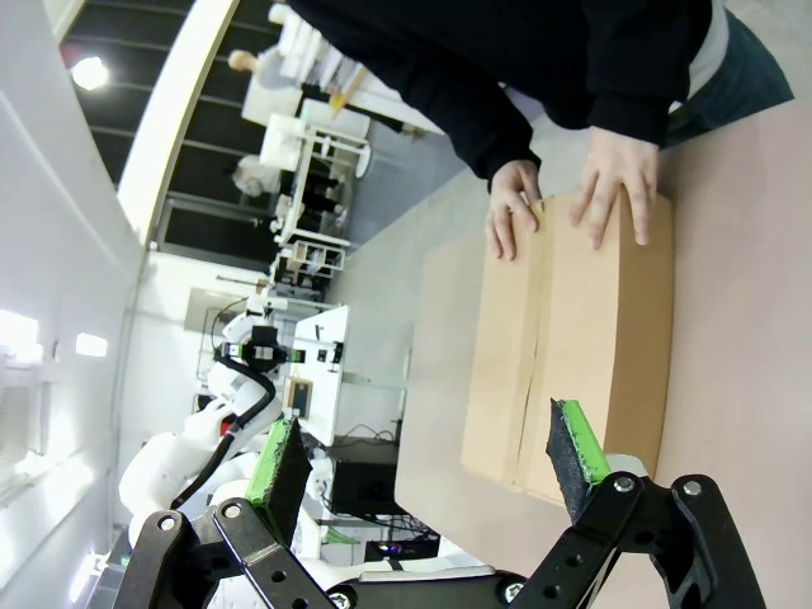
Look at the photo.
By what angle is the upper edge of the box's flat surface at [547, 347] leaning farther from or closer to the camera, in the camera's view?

11° farther

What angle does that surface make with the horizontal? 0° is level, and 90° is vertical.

1°

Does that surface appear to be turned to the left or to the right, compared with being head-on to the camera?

left

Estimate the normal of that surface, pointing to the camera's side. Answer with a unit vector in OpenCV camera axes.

[-0.91, -0.18, -0.38]

